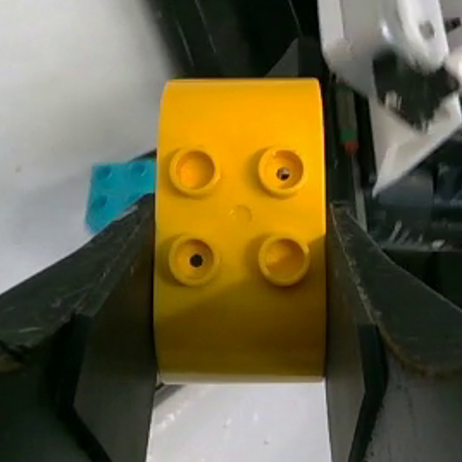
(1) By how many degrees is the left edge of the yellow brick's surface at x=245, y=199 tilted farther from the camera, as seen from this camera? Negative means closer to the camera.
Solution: 2
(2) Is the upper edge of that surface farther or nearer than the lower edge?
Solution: Farther
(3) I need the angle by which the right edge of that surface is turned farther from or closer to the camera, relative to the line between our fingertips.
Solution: 0 degrees
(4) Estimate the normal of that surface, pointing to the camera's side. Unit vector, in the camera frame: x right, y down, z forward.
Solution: x=-0.05, y=-0.11, z=-0.99
